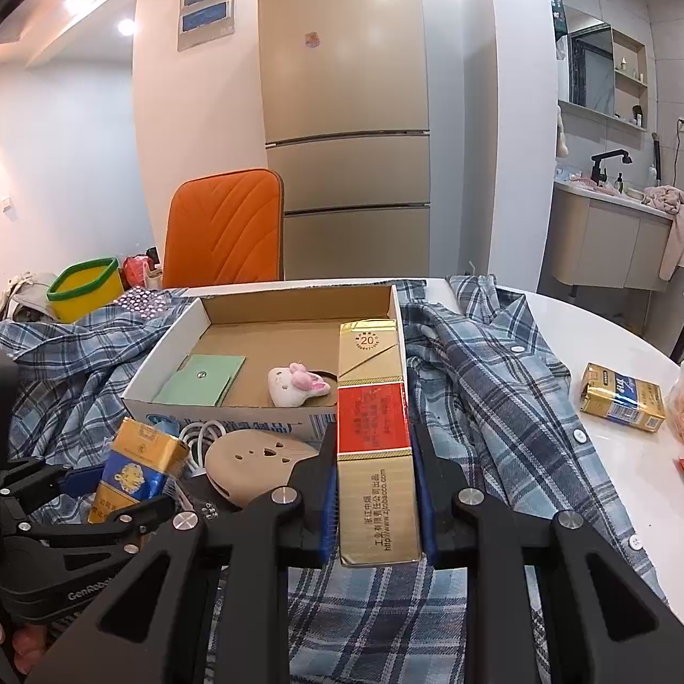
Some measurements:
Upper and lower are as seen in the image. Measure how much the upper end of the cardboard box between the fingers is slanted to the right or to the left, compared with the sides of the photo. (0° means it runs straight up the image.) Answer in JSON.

{"direction": "left", "degrees": 4}

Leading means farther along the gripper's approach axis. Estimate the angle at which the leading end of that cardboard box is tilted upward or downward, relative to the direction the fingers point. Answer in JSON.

{"direction": "up", "degrees": 37}

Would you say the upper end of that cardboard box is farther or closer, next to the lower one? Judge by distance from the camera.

farther

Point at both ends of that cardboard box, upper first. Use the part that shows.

(367, 320) and (382, 565)

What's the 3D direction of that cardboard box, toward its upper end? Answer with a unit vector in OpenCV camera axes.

[0.00, -0.78, 0.63]

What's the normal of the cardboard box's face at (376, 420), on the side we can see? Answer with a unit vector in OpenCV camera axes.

[-0.15, -0.63, -0.76]

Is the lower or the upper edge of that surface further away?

the upper edge

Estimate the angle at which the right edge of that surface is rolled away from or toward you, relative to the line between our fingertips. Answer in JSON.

{"direction": "toward", "degrees": 4}

